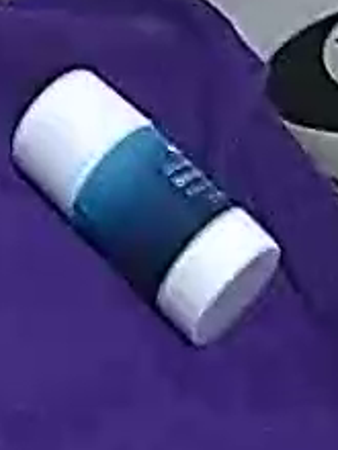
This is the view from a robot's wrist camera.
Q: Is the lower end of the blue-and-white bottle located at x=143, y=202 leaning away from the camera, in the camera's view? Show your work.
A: Ends: lower x=246, y=314; upper x=36, y=95
Axis, upper to lower (right, down, forward): x=0.68, y=0.67, z=-0.30
Result: no
